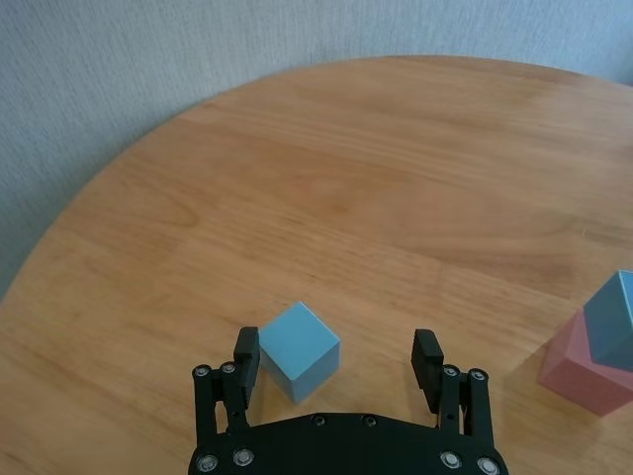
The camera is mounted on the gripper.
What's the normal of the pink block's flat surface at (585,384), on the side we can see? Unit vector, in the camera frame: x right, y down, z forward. (-0.59, 0.60, -0.54)
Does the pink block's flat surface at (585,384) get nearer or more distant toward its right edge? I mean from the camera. nearer
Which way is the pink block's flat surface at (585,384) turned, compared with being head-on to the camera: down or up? down
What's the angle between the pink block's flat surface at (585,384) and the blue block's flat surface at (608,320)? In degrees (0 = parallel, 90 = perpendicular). 69°
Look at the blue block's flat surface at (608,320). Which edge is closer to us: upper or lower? the lower edge
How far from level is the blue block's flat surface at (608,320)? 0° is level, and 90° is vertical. 89°
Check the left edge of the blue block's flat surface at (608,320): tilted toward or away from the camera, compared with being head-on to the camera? away from the camera
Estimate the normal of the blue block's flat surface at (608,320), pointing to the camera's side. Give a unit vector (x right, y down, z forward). (-0.96, -0.19, 0.18)
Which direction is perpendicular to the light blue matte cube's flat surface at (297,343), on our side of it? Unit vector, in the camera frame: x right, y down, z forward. (-0.03, -0.65, -0.76)
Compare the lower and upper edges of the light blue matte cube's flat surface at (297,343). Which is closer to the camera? the lower edge
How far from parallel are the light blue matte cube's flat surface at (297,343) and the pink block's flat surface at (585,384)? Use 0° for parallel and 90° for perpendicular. 88°
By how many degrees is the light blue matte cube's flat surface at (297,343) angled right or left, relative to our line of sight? 4° left
